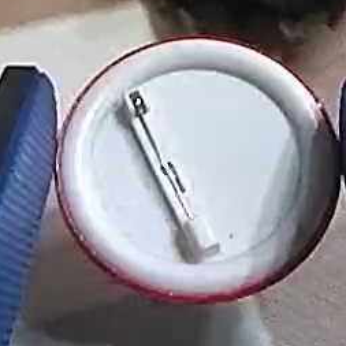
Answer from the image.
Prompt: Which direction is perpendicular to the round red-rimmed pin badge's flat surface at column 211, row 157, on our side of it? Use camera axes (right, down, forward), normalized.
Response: x=-0.10, y=-0.37, z=-0.92

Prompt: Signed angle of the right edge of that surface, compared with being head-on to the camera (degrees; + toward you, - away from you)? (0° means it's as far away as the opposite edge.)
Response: 4

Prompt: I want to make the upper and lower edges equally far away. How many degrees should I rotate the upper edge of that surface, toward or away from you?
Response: Turn it toward me by 23 degrees

